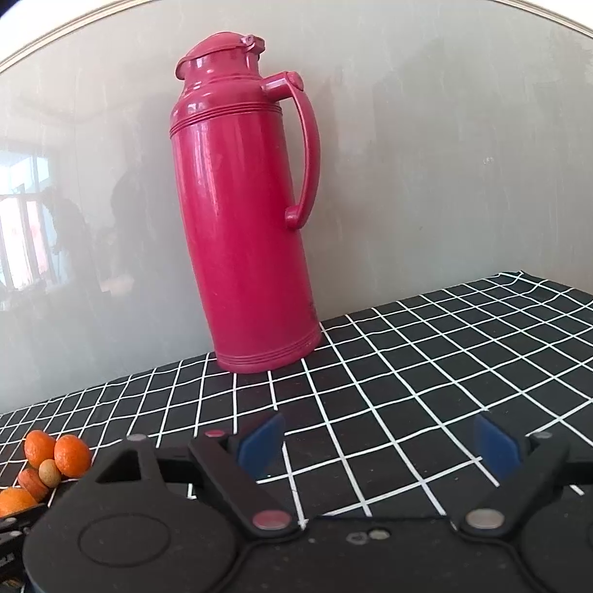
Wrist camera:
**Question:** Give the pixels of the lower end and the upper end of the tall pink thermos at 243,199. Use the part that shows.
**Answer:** 273,370 and 234,30

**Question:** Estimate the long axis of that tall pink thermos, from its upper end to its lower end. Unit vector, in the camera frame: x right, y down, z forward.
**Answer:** [0.15, 0.96, 0.23]

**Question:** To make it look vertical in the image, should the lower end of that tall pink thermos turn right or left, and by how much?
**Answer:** Turn it 6° left.

